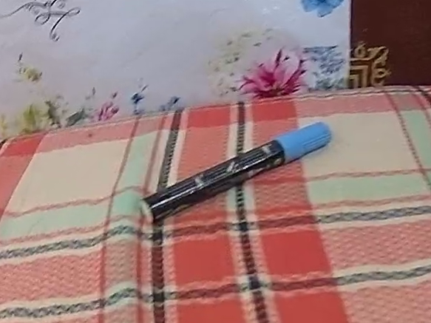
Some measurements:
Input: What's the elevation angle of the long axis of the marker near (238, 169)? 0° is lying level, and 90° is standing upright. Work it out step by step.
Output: Ends: left (146, 212); right (330, 129)
Axis, right to left (right, down, forward): (-0.84, 0.37, -0.40)
Up: (-0.09, -0.85, -0.52)
Result: 1 deg
